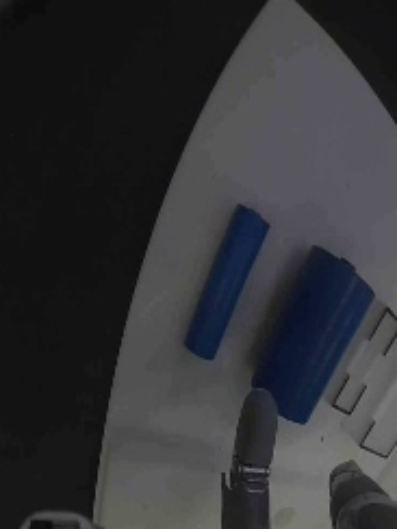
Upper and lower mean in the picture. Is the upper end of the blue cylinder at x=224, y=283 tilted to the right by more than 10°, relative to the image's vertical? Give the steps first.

Ends: upper x=256, y=212; lower x=196, y=354
Result: yes

